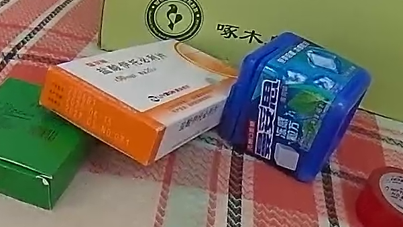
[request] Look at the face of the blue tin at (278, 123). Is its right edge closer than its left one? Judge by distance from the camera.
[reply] Yes
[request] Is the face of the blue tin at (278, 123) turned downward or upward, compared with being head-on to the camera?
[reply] Downward
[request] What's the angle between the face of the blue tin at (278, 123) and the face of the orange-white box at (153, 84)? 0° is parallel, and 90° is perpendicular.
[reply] 78°
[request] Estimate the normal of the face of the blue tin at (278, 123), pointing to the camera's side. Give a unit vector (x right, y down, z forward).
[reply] [-0.50, 0.40, -0.77]
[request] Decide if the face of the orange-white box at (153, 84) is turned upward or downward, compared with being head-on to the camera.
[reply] Upward
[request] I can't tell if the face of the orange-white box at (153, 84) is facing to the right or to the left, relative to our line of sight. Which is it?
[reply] To the right
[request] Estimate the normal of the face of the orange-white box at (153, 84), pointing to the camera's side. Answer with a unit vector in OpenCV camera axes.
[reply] [0.34, -0.85, -0.40]
